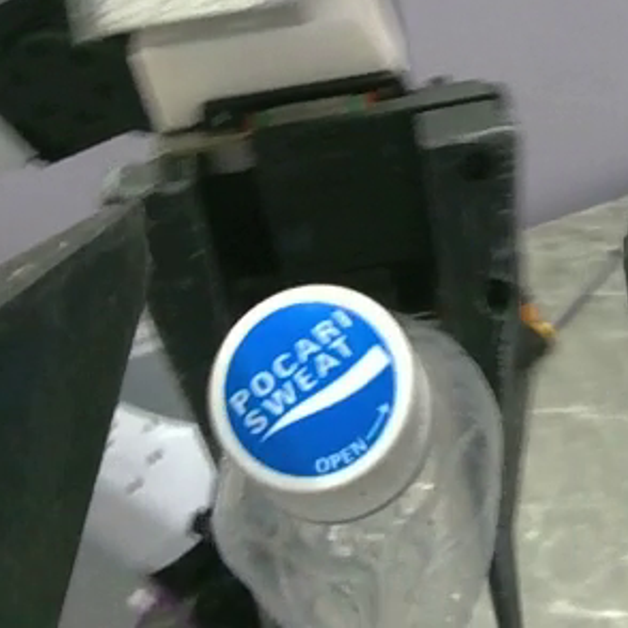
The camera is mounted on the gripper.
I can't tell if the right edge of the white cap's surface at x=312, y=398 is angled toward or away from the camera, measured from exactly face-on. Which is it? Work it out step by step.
Normal (right, down, forward): (-0.17, -0.24, -0.96)
Result: toward
